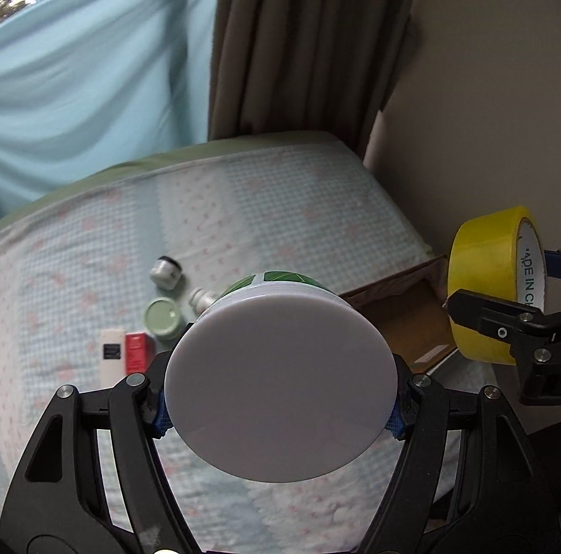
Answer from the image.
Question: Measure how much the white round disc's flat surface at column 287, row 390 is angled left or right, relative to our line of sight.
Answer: 6° right

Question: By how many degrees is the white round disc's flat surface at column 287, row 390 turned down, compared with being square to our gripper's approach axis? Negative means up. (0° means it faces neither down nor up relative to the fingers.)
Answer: -18

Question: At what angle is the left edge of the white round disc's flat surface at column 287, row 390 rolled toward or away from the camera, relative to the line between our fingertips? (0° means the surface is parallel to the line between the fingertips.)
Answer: 3° toward

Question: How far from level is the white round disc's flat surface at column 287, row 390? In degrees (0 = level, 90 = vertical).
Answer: 27°

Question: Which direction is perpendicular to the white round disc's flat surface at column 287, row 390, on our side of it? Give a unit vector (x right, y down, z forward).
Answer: (0.06, 0.02, -1.00)

